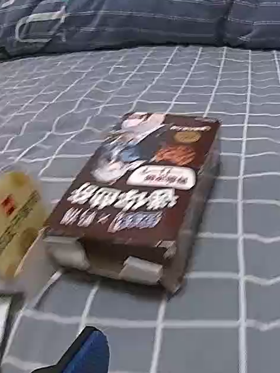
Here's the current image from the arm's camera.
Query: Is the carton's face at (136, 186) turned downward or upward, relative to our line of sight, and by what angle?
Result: up by 52 degrees
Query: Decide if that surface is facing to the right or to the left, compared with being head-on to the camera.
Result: left
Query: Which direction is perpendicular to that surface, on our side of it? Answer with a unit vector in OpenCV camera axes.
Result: x=-0.18, y=-0.77, z=-0.61
